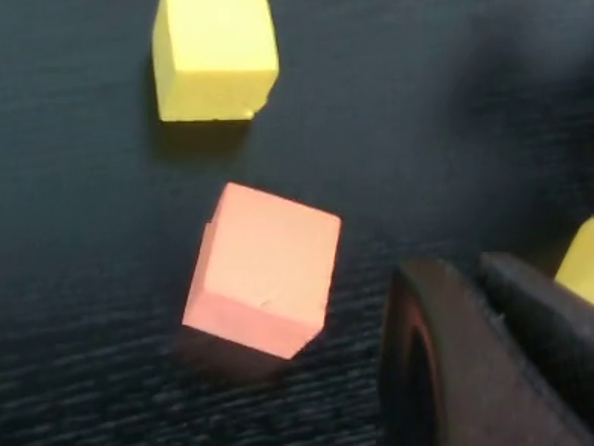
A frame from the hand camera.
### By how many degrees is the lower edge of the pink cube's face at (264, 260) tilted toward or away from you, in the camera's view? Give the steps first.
Normal (right, down, forward): x=0.26, y=-0.39, z=-0.88
Result: Toward by 21 deg.

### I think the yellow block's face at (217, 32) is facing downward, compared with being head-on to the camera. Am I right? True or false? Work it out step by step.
Normal (right, down, forward): x=0.25, y=-0.39, z=-0.89
Result: False.

